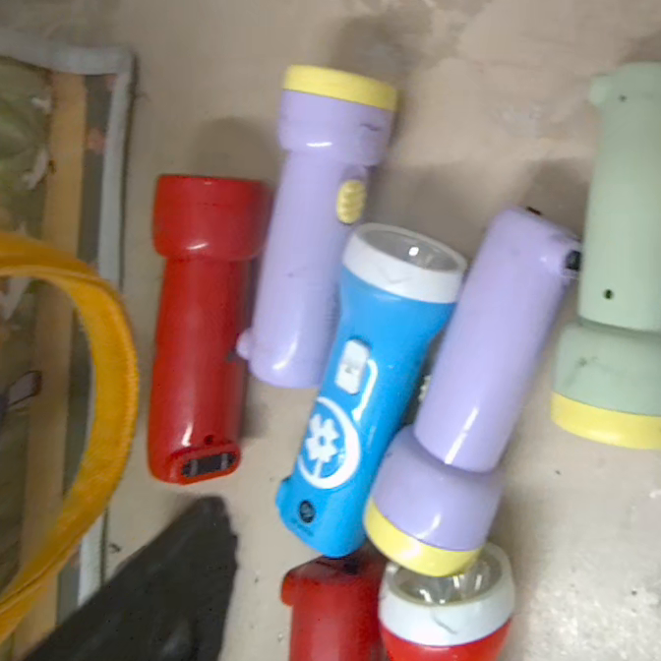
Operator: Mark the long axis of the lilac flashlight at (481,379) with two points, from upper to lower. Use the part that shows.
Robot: (542,214) and (412,570)
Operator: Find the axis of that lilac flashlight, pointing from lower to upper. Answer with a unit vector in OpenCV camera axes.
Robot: [0.34, -0.91, -0.23]
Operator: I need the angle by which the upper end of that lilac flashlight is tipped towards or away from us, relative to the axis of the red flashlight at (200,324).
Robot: 4° away
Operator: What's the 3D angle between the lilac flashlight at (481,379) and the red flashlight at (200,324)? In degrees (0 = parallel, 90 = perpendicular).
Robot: 17°
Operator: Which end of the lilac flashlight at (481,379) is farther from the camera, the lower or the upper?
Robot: lower
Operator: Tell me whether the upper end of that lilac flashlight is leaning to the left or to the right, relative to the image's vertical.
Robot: right
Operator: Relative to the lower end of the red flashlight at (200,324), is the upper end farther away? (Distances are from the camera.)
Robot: no
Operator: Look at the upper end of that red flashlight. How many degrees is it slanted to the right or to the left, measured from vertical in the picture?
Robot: 4° right
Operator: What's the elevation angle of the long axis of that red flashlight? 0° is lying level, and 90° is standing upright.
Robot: 5°
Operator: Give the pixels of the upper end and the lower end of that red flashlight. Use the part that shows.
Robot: (212,177) and (188,483)
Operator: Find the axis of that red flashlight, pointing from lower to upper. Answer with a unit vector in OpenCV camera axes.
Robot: [0.05, -0.97, -0.23]
